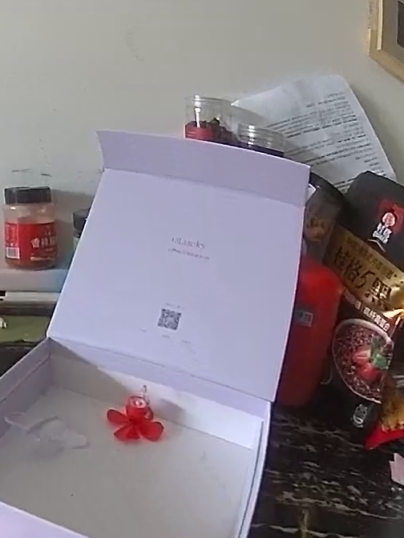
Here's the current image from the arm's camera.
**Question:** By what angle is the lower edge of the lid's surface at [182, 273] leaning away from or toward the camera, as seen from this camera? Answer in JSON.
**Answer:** {"direction": "toward", "degrees": 31}

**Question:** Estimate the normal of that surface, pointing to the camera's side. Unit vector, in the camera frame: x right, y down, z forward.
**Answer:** (0.00, -0.52, -0.85)

